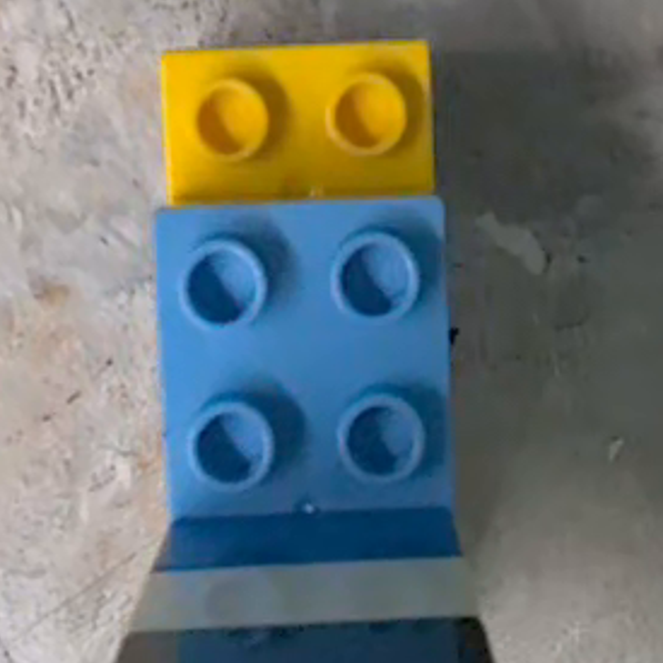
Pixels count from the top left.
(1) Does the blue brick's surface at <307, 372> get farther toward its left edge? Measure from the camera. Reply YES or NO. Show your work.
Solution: Normal (right, down, forward): x=-0.16, y=0.10, z=-0.98
Result: YES
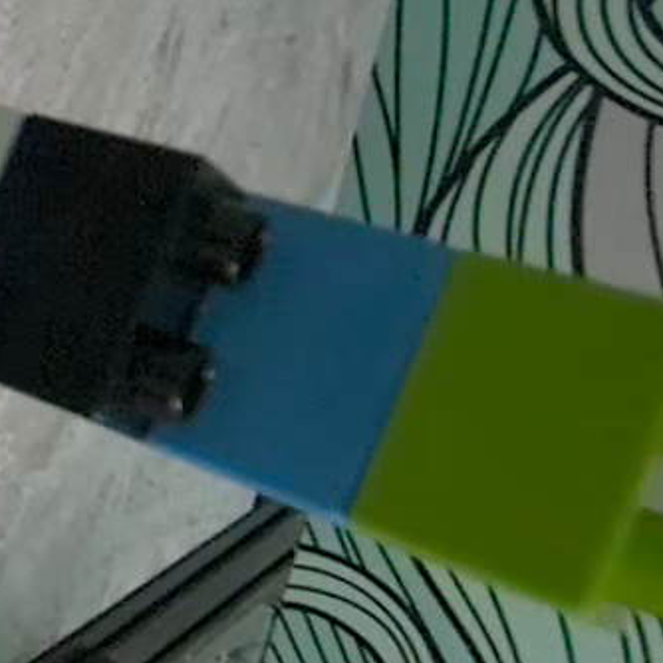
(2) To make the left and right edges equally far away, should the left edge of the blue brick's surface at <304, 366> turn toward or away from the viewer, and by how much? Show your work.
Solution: Normal (right, down, forward): x=0.07, y=-0.15, z=-0.99
Result: Turn it 3° away from the viewer.
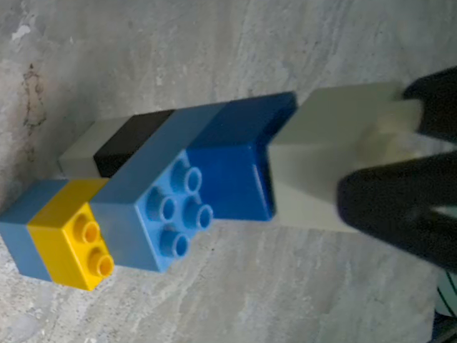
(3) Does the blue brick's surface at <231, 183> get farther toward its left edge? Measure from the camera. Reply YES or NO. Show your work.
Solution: Normal (right, down, forward): x=-0.36, y=0.42, z=-0.83
Result: YES
